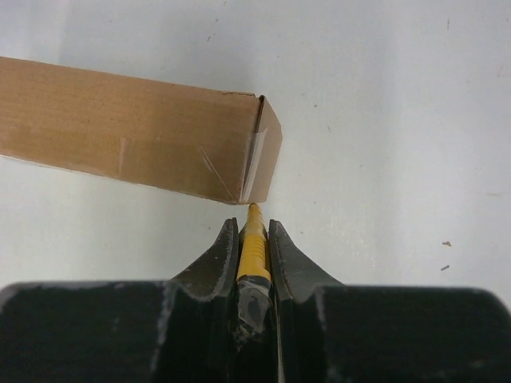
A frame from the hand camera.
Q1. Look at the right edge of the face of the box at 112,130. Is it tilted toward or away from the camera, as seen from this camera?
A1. Toward

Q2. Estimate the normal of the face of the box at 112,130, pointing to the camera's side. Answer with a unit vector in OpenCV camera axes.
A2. x=-0.13, y=-0.01, z=-0.99

